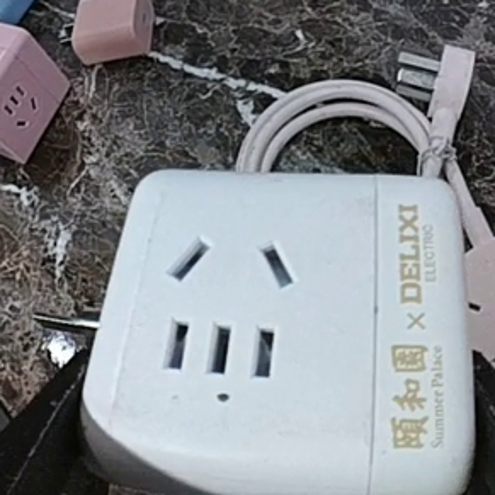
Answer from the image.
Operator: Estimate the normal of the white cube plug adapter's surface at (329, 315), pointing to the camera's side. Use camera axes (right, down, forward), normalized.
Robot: [-0.14, -0.48, -0.87]
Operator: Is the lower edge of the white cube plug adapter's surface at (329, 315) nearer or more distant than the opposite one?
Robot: Nearer
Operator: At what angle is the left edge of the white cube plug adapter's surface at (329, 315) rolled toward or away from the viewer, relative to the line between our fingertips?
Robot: Away by 5 deg
